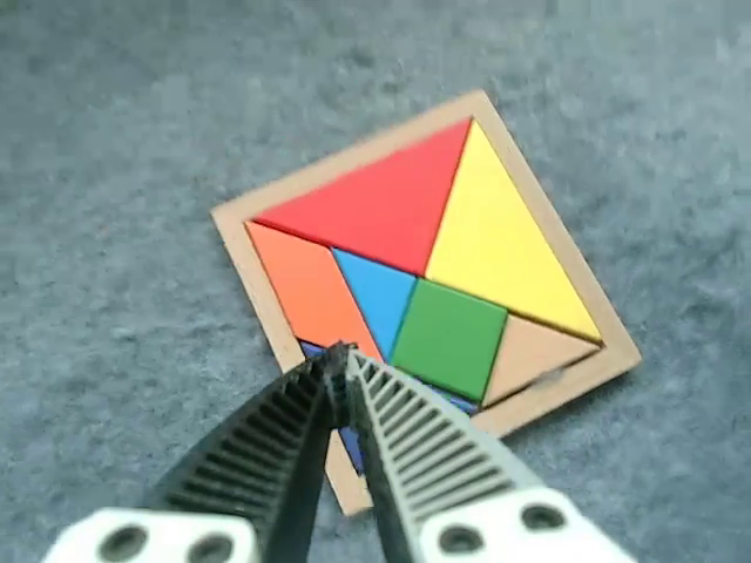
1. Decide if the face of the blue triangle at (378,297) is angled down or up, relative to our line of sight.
Up.
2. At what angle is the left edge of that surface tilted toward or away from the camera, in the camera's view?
2° toward.
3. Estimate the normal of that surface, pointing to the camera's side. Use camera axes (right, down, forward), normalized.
(0.02, -0.24, -0.97)
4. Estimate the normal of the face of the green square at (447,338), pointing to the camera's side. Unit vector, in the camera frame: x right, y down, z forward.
(0.03, -0.24, -0.97)
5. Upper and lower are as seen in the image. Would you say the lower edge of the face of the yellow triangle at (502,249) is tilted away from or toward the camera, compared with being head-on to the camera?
Toward.
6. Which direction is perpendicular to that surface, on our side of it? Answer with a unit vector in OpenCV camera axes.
(0.04, -0.23, -0.97)
